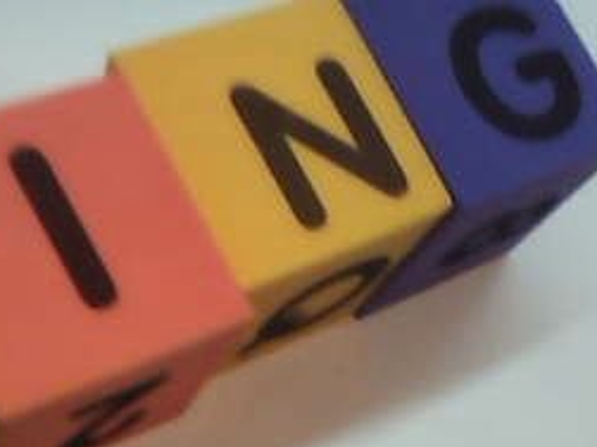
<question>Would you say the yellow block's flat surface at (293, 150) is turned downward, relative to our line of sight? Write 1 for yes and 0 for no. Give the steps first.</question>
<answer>Normal (right, down, forward): [0.36, -0.49, -0.79]
Result: 0</answer>
